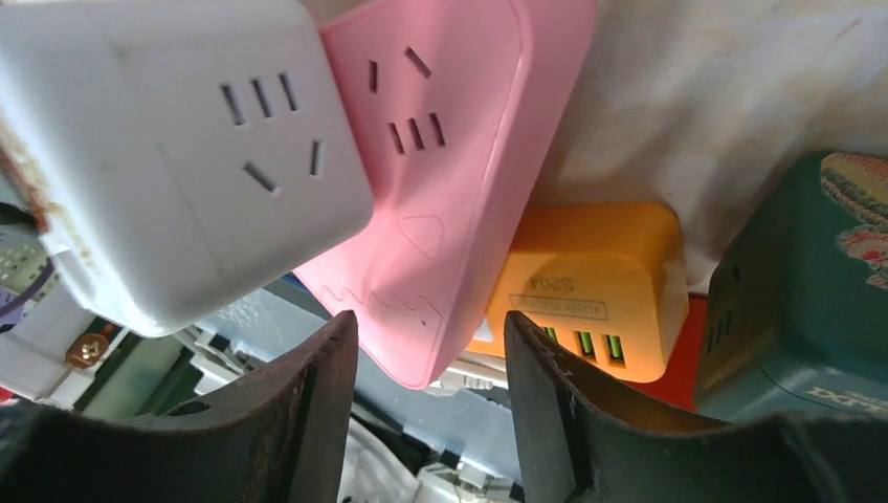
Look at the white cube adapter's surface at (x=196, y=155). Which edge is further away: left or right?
right

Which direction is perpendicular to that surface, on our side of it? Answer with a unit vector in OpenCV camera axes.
x=0.79, y=0.02, z=-0.61

